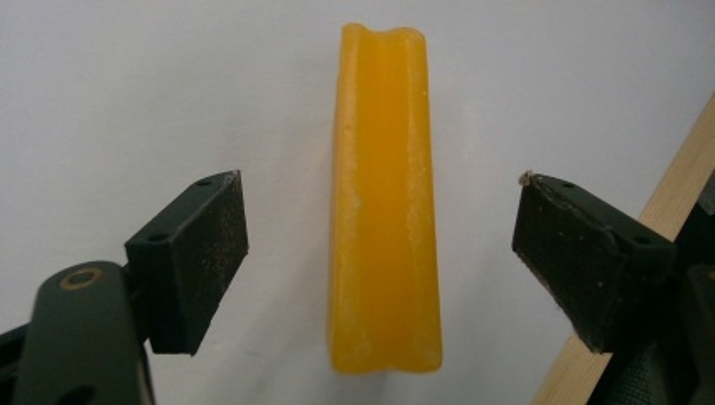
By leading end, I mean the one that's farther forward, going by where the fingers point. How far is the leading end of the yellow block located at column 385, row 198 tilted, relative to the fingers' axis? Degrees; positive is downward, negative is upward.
-58

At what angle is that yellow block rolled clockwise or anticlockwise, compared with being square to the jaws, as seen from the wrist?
1 degree clockwise.

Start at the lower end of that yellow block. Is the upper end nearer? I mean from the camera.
No.

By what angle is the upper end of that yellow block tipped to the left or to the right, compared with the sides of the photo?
0 degrees.

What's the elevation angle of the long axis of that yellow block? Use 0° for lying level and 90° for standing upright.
1 degree.

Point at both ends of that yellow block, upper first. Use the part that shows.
column 384, row 22 and column 386, row 372

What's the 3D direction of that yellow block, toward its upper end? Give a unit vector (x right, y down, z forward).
[0.02, -0.97, 0.26]

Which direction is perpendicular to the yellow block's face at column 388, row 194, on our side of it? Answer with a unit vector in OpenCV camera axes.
[0.07, -0.26, -0.96]

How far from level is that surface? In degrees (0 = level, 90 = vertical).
2 degrees.

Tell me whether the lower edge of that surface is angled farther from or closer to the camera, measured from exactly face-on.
Closer.

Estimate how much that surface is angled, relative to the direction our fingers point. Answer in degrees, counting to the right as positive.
5

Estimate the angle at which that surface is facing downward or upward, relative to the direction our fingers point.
32 degrees up.

